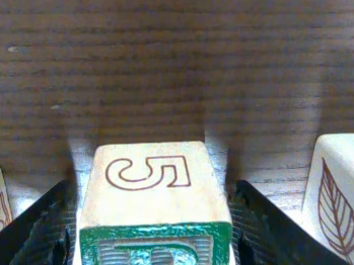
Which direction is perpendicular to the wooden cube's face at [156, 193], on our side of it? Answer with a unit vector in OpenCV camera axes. [0.00, -0.86, -0.51]
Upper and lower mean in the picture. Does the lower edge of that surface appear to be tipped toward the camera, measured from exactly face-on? yes
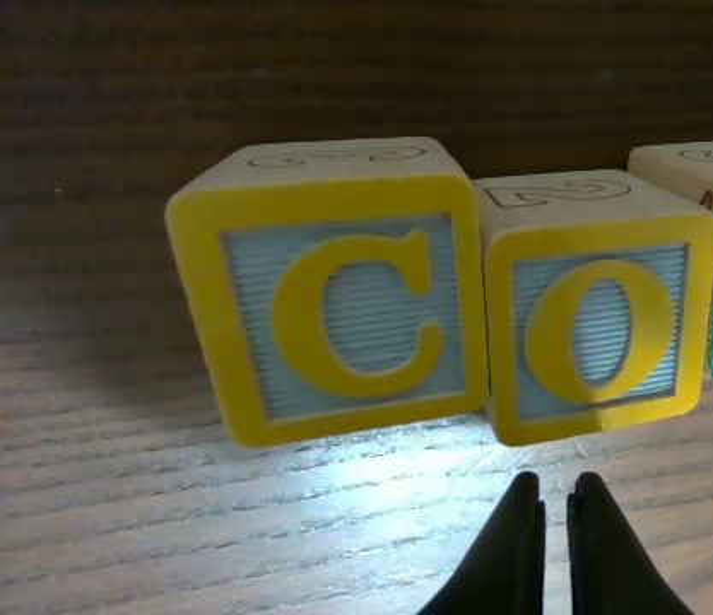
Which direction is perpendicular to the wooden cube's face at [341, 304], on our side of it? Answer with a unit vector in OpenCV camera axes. [-0.05, 0.38, -0.92]
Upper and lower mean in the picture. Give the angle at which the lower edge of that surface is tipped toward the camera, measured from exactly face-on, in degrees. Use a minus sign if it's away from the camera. -22
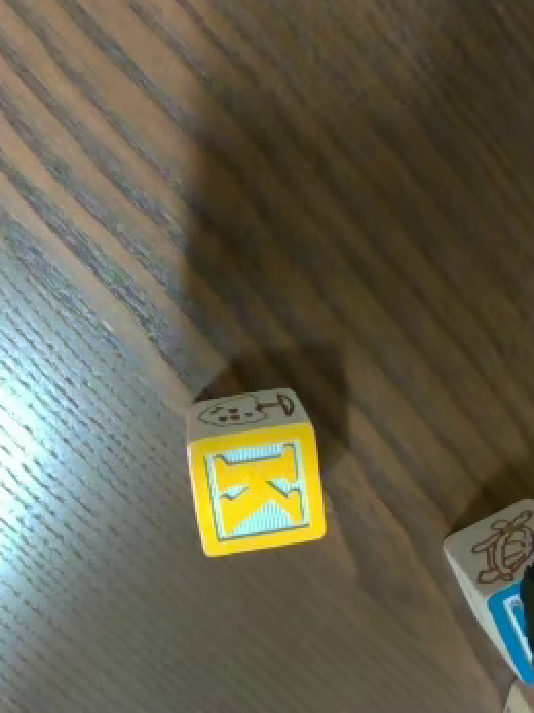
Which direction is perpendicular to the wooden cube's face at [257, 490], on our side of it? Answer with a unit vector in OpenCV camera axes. [0.10, 0.21, -0.97]
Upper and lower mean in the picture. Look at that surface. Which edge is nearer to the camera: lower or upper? upper
